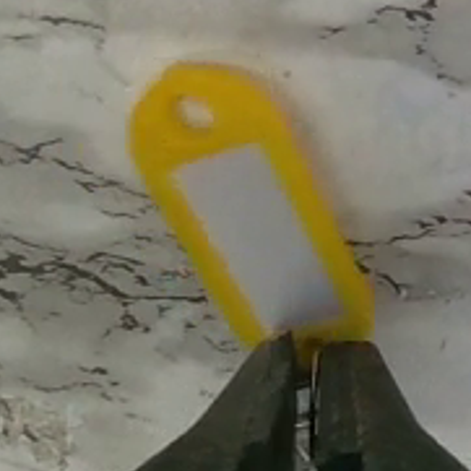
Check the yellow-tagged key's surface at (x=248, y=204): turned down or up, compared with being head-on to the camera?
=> Down
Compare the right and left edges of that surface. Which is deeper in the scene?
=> The left edge
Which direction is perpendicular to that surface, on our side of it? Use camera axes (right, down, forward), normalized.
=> x=-0.19, y=0.48, z=-0.85
